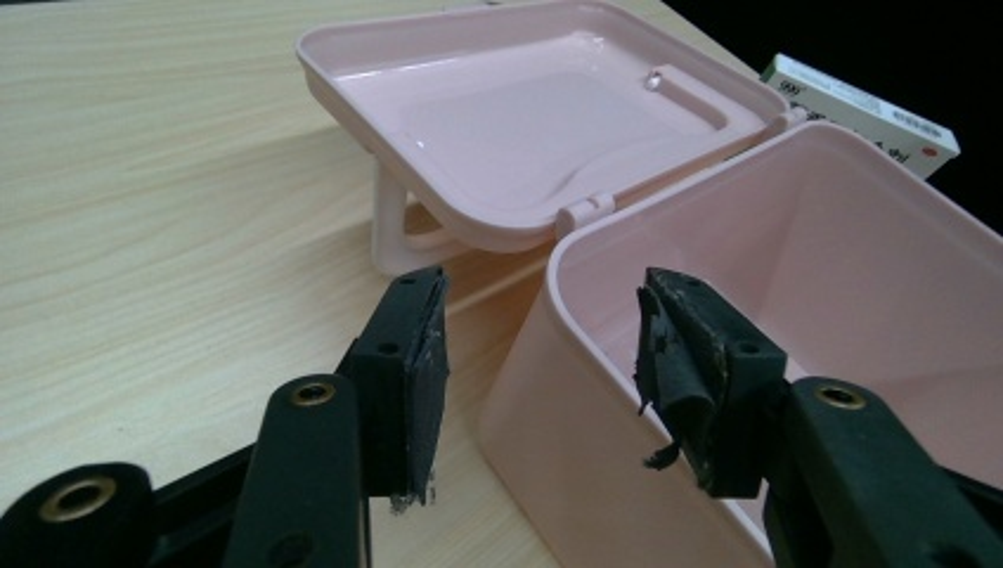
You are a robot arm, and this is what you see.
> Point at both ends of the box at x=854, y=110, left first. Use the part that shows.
x=767, y=67 and x=953, y=158
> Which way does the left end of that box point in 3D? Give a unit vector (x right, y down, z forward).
(-0.88, -0.47, 0.06)
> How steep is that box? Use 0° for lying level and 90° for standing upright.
1°.
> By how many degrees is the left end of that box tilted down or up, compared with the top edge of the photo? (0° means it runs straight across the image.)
Up by 26°.
